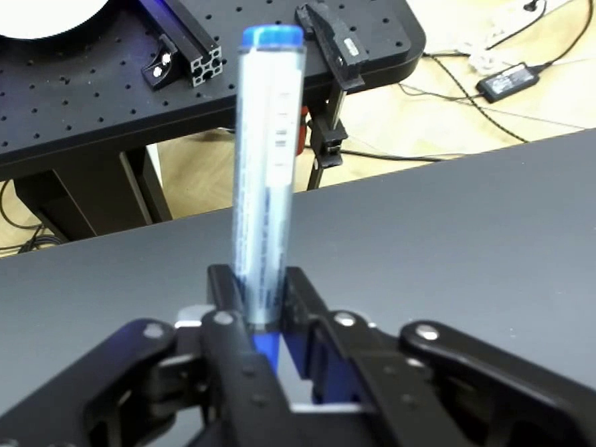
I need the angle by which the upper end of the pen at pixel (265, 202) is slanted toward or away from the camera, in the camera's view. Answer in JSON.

{"direction": "toward", "degrees": 17}

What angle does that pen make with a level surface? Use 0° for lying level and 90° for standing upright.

44 deg.

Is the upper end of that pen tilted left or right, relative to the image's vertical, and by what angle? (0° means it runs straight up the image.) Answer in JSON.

{"direction": "right", "degrees": 2}

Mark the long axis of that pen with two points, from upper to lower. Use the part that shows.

(271, 24) and (259, 368)

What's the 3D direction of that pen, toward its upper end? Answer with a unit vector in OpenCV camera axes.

x=0.05, y=-0.95, z=-0.30

